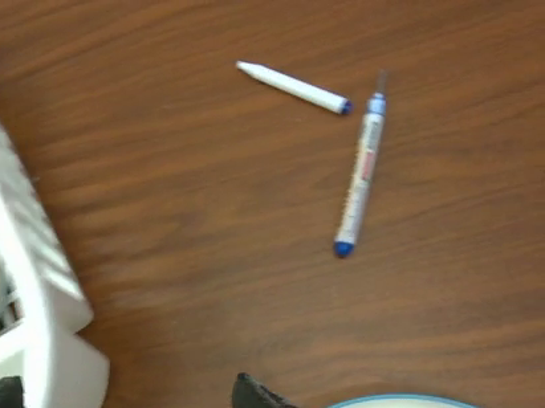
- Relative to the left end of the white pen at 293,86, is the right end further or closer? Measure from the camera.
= Closer
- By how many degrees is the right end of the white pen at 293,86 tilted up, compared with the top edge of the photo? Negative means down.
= -22
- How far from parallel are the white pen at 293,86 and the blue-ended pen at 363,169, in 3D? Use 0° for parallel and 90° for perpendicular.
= 71 deg
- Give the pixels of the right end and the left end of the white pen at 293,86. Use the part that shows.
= 351,110 and 236,63
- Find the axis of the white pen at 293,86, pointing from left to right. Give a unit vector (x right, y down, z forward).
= [0.87, 0.45, -0.21]
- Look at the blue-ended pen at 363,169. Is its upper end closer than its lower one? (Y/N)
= N
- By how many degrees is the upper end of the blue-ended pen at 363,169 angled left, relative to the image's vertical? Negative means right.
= -12
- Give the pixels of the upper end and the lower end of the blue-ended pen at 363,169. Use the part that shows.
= 384,72 and 344,257
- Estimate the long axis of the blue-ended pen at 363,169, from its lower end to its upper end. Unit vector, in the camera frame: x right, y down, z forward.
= [0.19, -0.92, 0.35]
